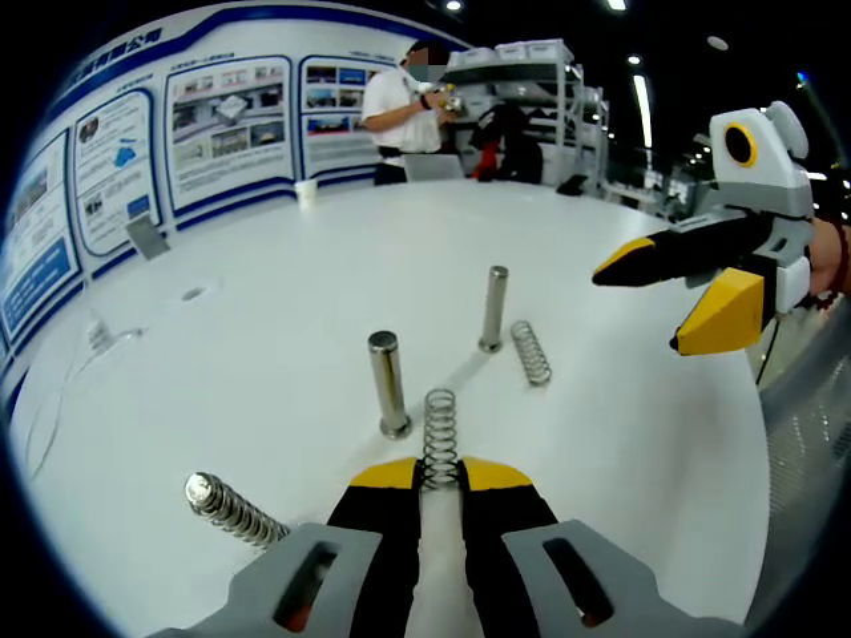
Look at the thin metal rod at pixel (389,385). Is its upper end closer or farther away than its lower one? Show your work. Ends: upper (382,331); lower (397,438)
Axis, lower to upper (right, down, forward): (-0.01, -0.84, -0.55)
Result: closer
